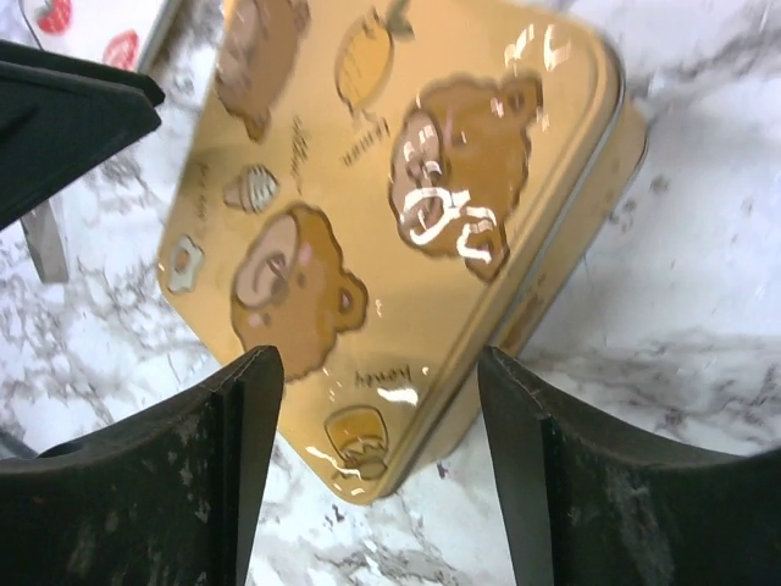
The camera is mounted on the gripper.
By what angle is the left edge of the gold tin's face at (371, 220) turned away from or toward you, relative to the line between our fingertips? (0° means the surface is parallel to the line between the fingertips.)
away from me by 36 deg
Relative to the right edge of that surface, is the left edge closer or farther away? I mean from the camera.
farther away
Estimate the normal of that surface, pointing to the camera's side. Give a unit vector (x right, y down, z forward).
[-0.61, 0.03, -0.80]
